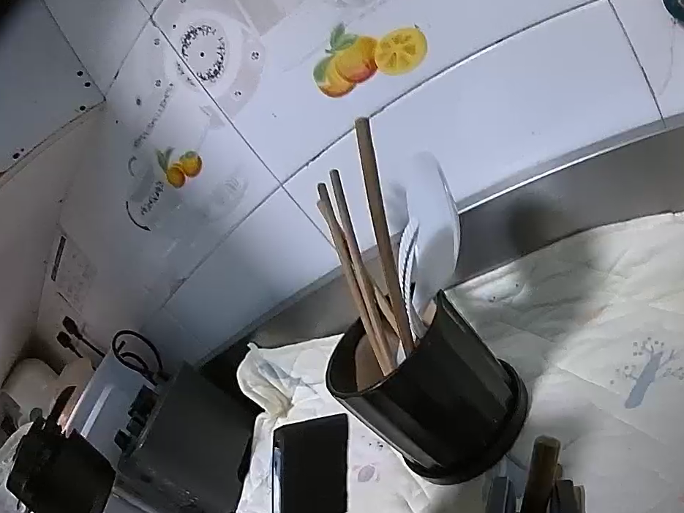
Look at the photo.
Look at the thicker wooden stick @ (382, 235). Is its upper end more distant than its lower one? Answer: No
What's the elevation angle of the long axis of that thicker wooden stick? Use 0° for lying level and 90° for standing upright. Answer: 64°
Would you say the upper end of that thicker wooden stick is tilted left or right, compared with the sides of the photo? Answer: Left
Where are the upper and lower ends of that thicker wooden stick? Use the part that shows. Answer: (360, 117) and (409, 353)
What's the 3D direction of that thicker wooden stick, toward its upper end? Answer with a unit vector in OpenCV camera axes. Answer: (-0.26, -0.90, -0.35)
